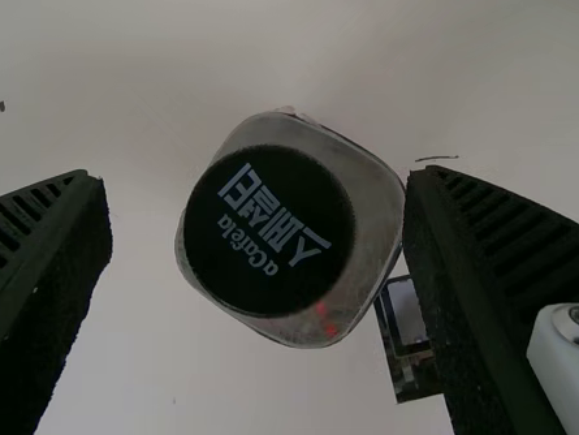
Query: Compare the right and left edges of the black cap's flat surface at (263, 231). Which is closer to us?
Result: right
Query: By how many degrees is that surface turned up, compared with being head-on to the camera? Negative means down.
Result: -2
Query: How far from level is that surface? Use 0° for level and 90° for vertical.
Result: 0 degrees
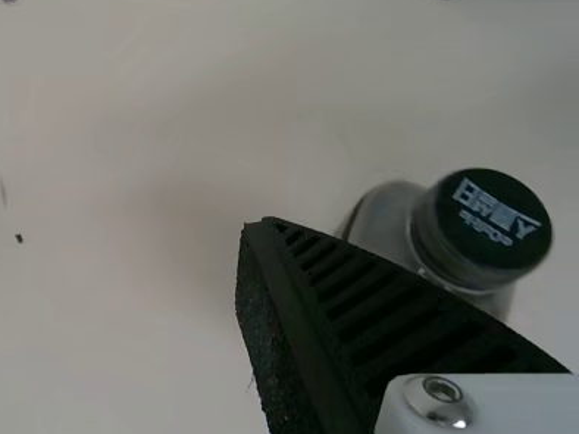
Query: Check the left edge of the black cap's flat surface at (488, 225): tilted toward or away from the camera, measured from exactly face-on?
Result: toward
